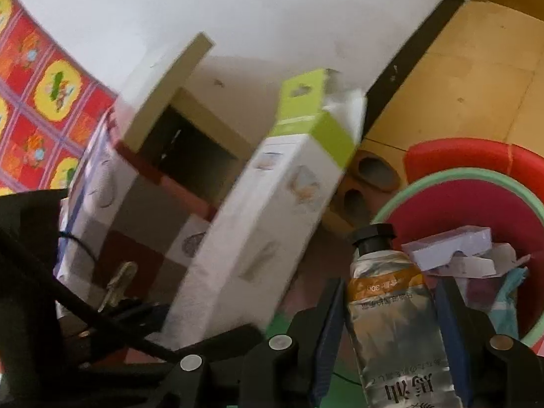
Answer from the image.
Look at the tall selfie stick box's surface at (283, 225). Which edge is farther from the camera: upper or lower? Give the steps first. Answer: Normal (right, down, forward): x=0.52, y=0.08, z=-0.85
Result: The lower edge.
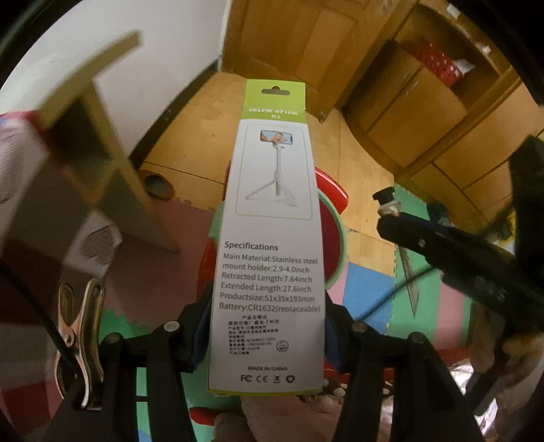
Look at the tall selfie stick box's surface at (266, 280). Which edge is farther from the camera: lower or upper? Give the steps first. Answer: Normal (right, down, forward): x=0.10, y=-0.48, z=-0.87
Result: The upper edge.
